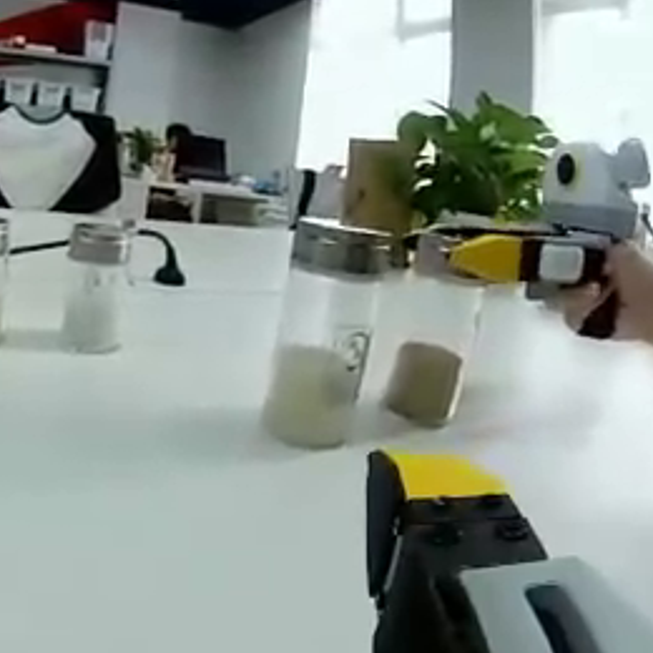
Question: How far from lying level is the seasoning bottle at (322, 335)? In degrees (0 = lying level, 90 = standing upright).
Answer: 89 deg

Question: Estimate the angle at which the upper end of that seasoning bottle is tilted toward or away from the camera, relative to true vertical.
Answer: away from the camera by 1 deg

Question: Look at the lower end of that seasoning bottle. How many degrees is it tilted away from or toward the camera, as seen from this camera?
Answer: away from the camera by 16 deg

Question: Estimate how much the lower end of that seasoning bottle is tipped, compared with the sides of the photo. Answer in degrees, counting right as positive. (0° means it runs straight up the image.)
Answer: -11

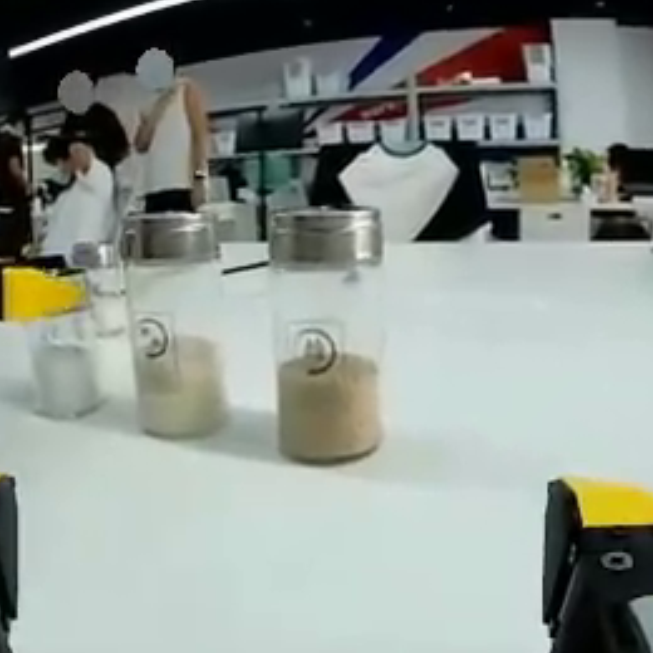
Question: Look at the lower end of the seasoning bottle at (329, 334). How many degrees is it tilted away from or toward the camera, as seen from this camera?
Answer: away from the camera by 18 deg

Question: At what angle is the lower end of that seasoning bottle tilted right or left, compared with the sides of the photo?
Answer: right by 2 deg

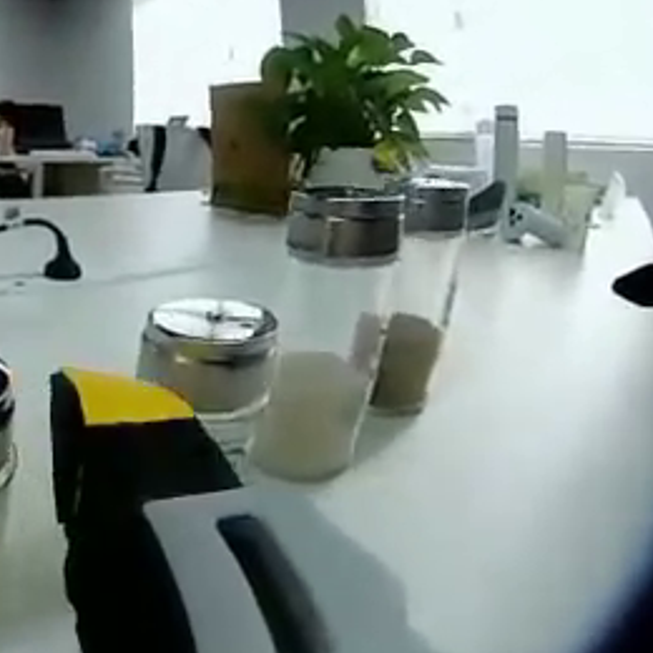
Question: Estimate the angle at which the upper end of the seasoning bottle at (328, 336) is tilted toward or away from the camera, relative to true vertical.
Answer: away from the camera by 3 deg

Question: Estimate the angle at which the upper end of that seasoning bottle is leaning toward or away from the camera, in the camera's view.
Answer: toward the camera by 18 deg

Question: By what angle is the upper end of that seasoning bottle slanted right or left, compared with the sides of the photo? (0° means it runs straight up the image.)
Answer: right by 10 deg

